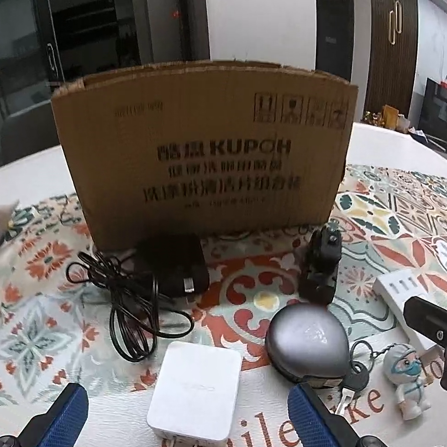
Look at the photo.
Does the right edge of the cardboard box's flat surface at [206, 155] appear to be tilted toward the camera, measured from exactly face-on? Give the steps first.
Normal (right, down, forward): (0.24, 0.59, -0.77)
Result: no
